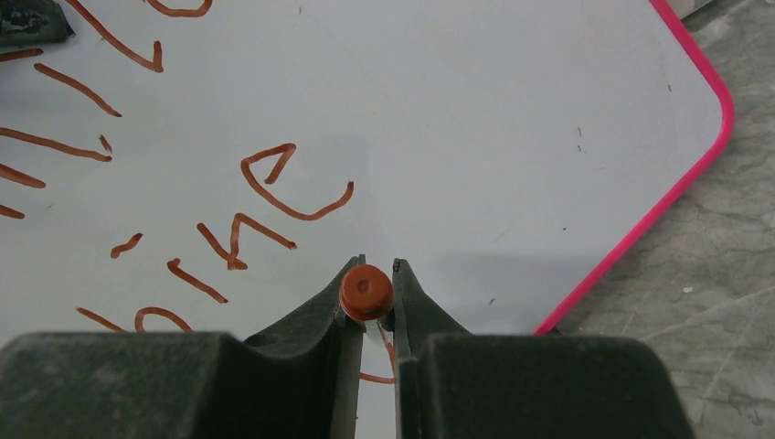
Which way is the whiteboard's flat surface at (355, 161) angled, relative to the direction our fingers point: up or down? Up.
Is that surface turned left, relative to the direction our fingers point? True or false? False.
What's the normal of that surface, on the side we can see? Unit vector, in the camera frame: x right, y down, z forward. (0.13, 0.14, -0.98)
